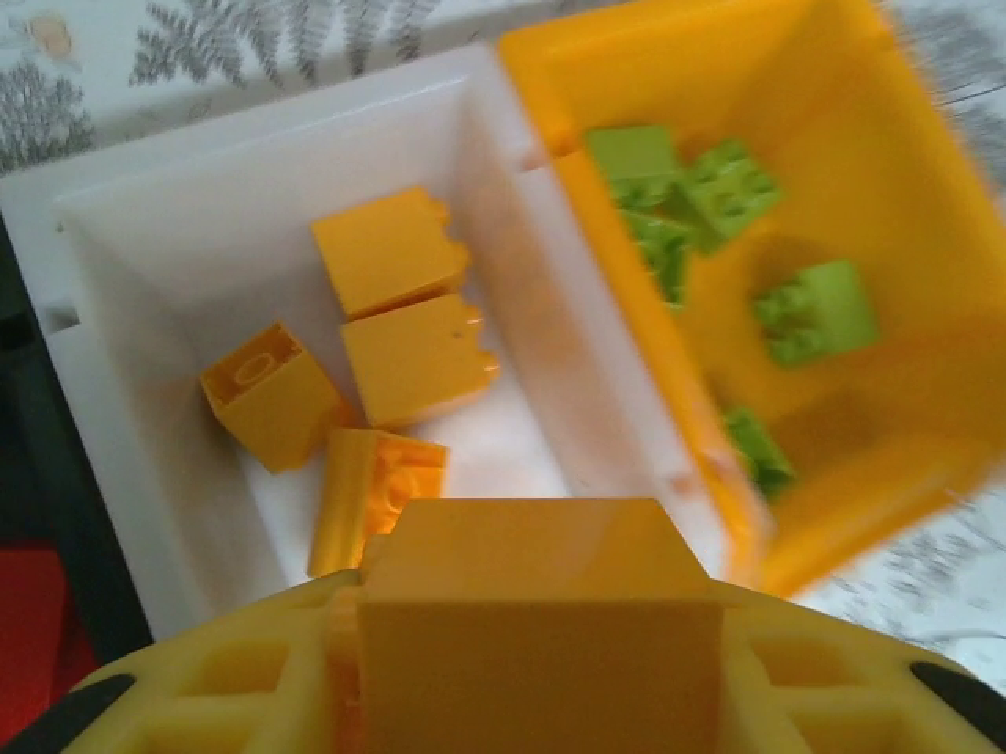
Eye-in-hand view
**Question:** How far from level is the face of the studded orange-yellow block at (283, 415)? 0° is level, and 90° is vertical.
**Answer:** 35°

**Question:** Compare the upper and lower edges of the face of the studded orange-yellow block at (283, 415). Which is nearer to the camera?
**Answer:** Upper

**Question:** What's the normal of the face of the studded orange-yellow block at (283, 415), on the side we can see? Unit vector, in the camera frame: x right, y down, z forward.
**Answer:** (0.42, 0.32, -0.85)

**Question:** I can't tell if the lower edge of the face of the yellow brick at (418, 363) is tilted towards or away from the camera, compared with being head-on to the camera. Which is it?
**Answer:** Towards

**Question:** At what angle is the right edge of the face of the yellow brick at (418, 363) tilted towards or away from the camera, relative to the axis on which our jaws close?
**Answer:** 10° away

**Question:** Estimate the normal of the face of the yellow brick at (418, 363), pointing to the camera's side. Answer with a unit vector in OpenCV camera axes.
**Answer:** (0.15, -0.17, -0.97)

